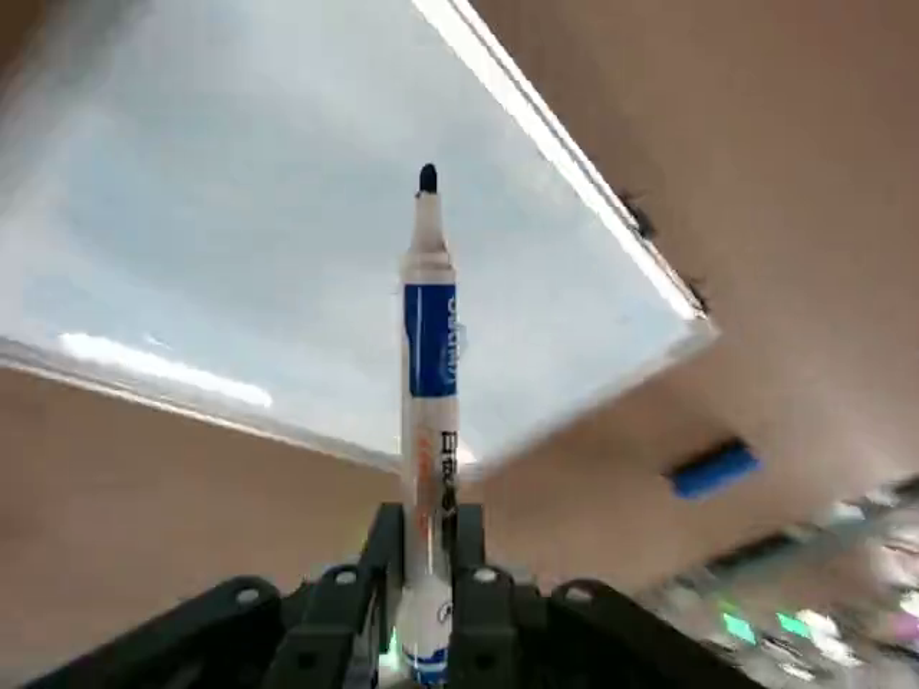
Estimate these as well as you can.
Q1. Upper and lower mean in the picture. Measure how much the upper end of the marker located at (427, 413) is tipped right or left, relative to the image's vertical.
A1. 0 deg

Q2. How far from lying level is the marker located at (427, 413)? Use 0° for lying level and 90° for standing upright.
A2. 47 deg

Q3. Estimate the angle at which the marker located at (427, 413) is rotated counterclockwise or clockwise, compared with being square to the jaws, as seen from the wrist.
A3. 0 deg

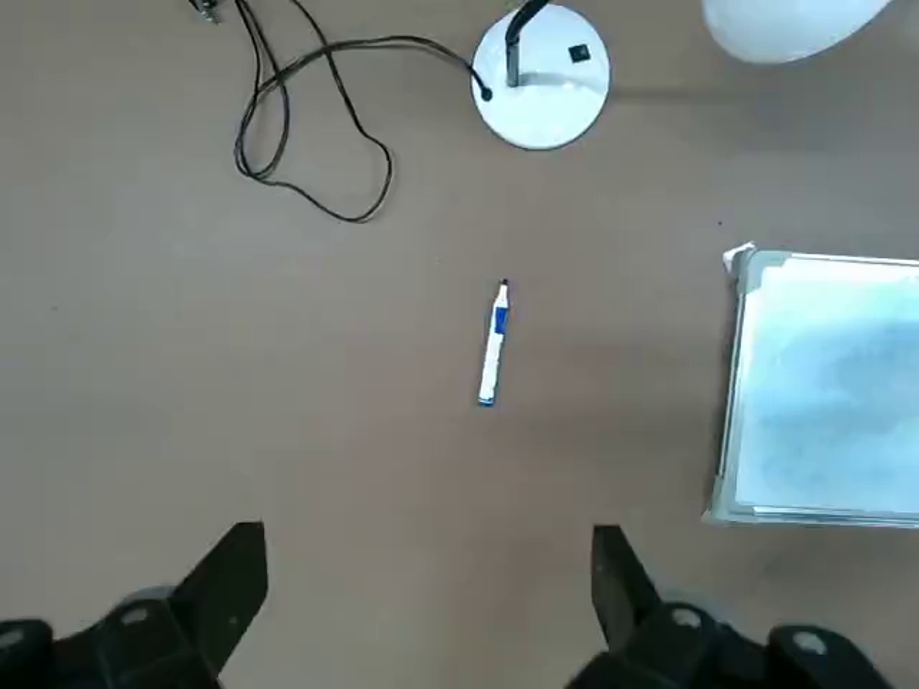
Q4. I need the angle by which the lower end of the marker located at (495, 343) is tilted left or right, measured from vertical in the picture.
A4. left by 9 deg

